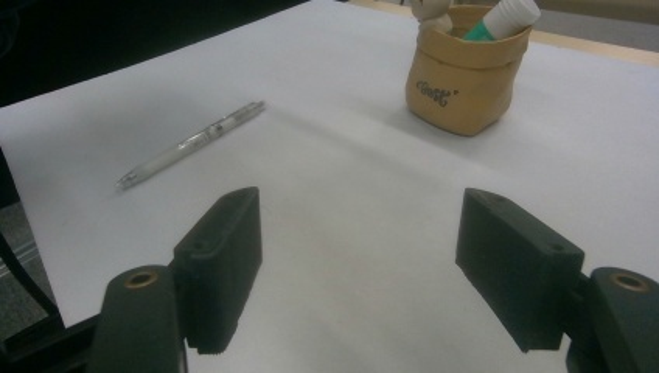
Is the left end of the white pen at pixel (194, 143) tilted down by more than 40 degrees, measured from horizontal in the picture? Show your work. Ends: left (116, 187); right (264, 103)
Result: no
